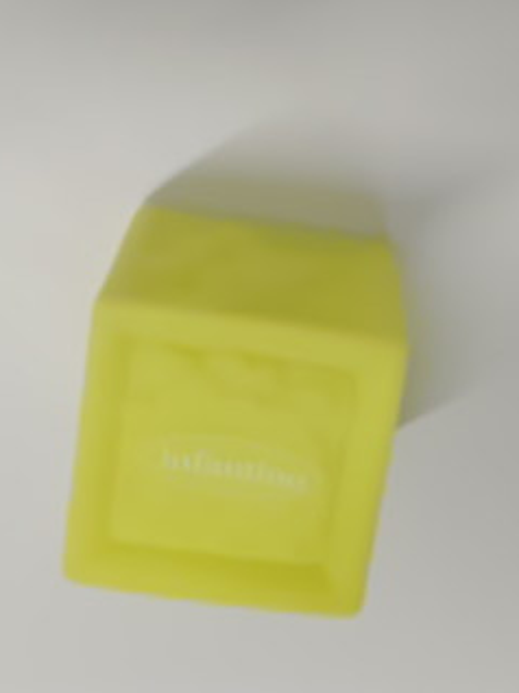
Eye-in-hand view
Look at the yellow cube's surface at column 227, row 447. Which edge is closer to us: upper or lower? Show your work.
Normal (right, down, forward): x=-0.06, y=0.29, z=-0.95
Result: Upper.
